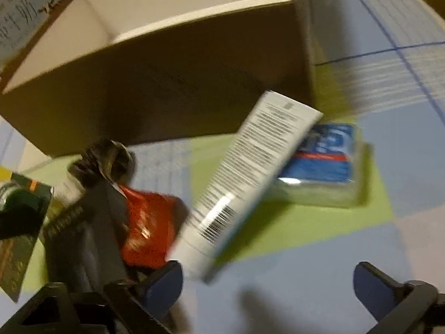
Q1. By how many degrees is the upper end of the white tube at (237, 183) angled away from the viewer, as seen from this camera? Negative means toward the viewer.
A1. 4

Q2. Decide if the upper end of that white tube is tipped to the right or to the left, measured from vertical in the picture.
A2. Right

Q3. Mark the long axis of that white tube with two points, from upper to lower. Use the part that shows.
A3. (294, 94) and (181, 273)

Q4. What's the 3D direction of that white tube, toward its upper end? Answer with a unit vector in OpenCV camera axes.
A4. x=0.54, y=-0.84, z=0.08

